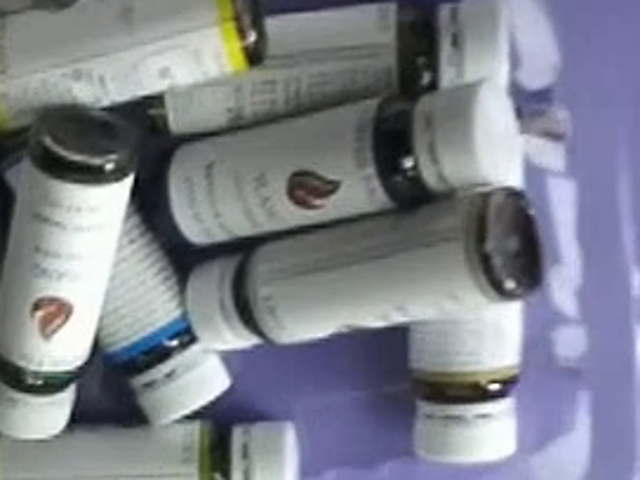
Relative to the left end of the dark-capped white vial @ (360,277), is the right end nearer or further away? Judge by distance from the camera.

Nearer.

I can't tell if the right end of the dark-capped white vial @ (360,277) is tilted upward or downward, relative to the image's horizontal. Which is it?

Up.

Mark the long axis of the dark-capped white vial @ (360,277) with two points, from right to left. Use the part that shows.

(541,241) and (190,310)

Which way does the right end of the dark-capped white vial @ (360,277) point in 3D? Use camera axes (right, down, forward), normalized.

[0.85, -0.17, -0.50]

